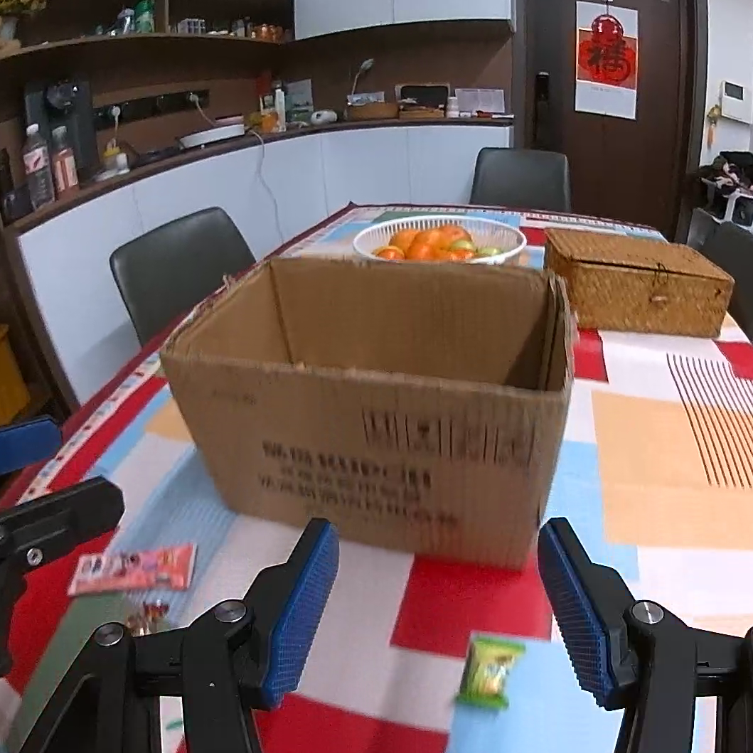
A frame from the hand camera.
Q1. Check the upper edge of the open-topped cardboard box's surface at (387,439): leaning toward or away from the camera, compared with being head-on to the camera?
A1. toward

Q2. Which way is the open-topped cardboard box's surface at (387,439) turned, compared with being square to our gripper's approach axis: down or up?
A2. down

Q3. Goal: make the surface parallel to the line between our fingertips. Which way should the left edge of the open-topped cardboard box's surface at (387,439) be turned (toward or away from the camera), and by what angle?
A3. turn it toward the camera by 13 deg

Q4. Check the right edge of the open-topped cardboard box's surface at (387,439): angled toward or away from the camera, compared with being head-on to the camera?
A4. toward

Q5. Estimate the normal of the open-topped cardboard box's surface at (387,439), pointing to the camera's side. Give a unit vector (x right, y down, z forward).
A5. (-0.32, 0.58, -0.75)

